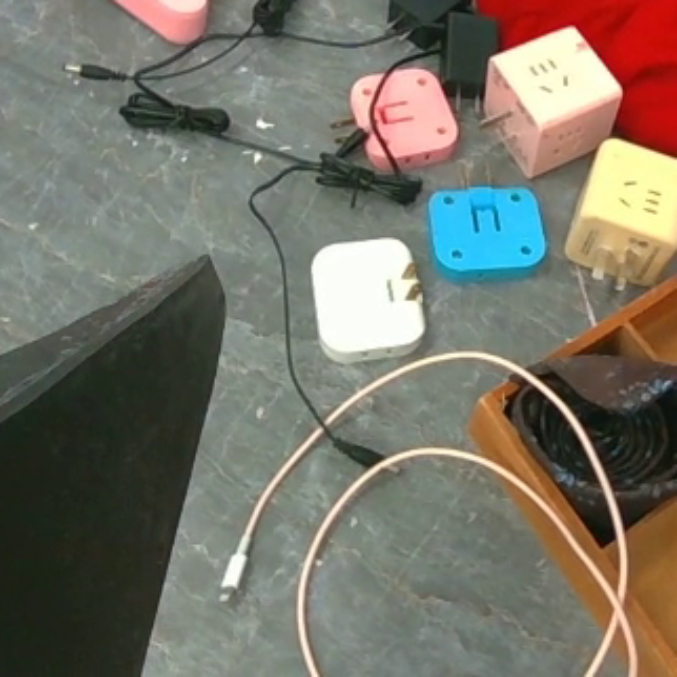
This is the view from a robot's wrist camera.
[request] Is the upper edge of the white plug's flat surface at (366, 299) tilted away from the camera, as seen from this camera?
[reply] yes
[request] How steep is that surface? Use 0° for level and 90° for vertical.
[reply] 1°
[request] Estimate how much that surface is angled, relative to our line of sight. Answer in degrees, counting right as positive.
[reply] 2
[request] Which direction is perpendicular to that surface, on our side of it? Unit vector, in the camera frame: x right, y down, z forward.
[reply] (0.00, -0.39, -0.92)
